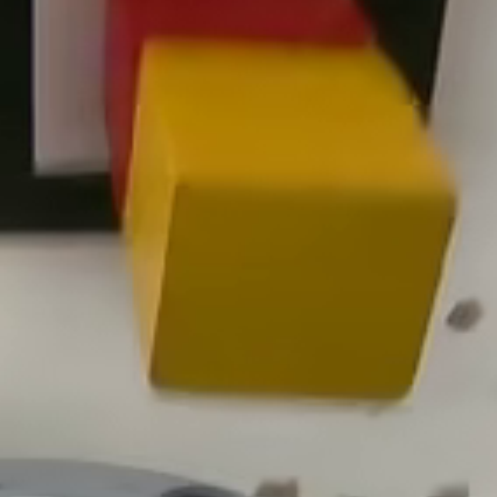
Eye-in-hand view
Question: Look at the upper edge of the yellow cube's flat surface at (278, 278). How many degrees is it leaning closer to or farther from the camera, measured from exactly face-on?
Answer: Closer to the camera by 36 degrees

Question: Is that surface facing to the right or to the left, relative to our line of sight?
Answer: To the right

